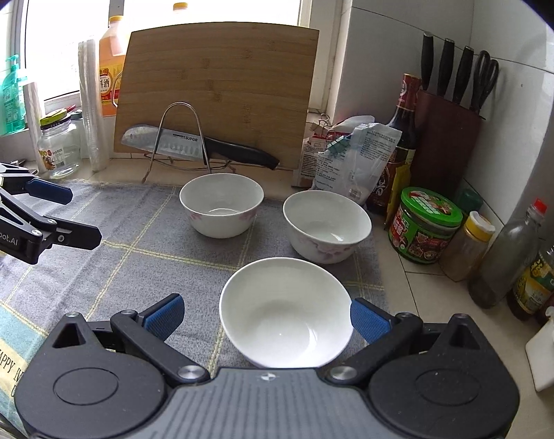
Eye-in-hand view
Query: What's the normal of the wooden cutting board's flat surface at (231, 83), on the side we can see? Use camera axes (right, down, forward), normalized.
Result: x=-0.04, y=0.29, z=-0.96
